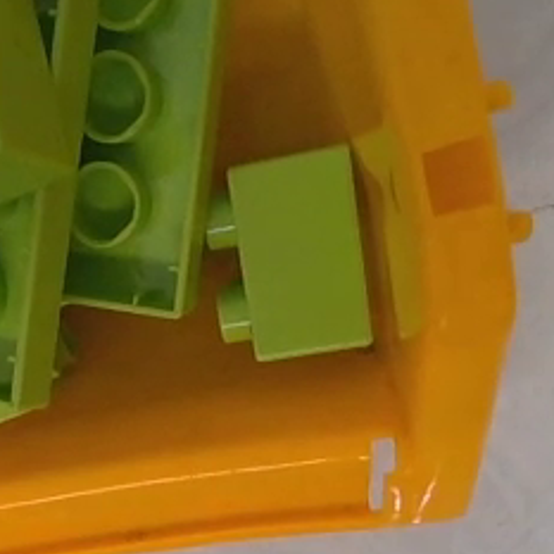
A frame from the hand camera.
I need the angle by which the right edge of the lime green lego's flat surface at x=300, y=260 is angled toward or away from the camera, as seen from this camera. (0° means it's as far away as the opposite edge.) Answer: toward the camera by 1 degree
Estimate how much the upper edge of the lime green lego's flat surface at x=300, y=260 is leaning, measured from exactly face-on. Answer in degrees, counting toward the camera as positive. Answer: 4
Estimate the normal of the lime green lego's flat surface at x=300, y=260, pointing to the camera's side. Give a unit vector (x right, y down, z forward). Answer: (-0.04, 0.09, -1.00)
